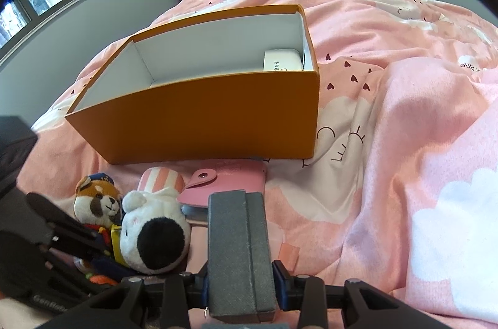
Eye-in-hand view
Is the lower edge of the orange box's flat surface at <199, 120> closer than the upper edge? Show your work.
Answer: Normal (right, down, forward): [-0.10, 0.82, -0.56]
Result: no
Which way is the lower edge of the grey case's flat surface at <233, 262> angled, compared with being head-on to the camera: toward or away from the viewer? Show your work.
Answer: Normal (right, down, forward): [-0.08, -0.65, -0.75]
Result: toward
